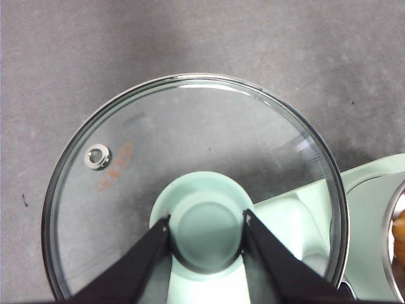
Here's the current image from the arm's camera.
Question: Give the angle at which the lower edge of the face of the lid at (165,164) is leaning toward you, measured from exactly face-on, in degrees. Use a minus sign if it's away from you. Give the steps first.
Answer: Normal (right, down, forward): (0.12, -0.19, -0.97)
Result: 9

